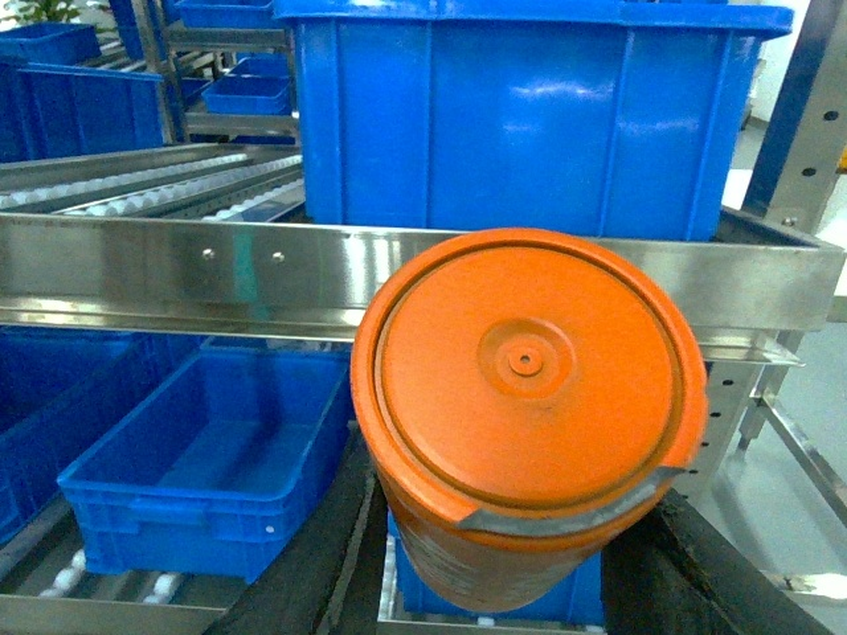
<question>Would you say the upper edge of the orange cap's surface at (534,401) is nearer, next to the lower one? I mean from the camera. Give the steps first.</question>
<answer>Normal (right, down, forward): [-0.01, -0.29, -0.96]
Result: No</answer>
